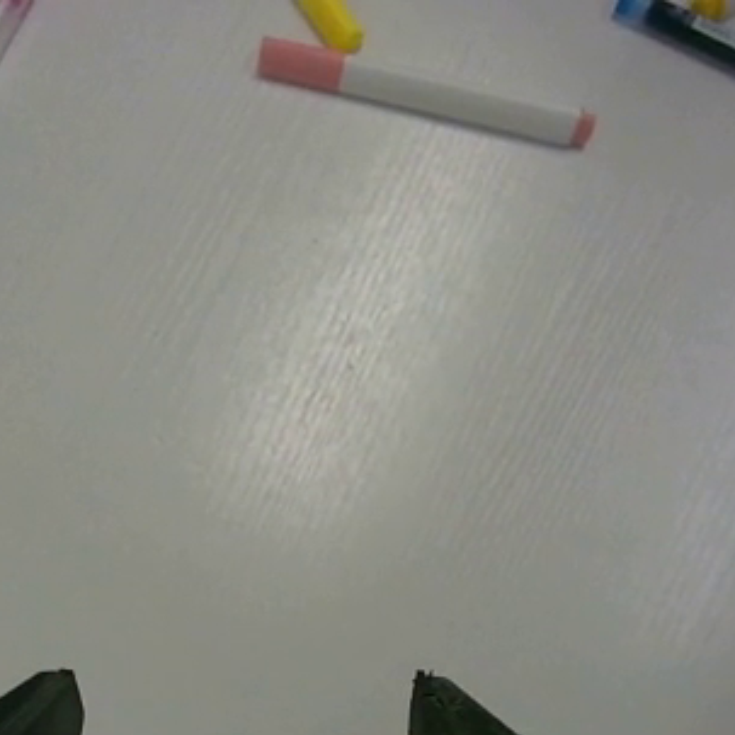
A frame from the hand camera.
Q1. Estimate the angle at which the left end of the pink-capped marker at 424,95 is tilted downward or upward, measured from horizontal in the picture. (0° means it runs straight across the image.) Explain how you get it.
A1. Ends: left 259,54; right 591,138
Result: Up by 14 degrees

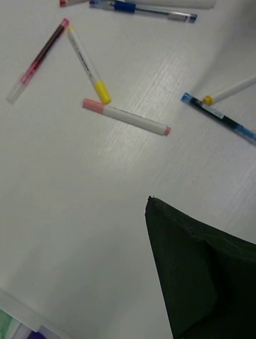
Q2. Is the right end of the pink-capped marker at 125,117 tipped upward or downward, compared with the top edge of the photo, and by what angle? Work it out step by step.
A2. Ends: right 169,132; left 82,102
Result: Down by 19 degrees

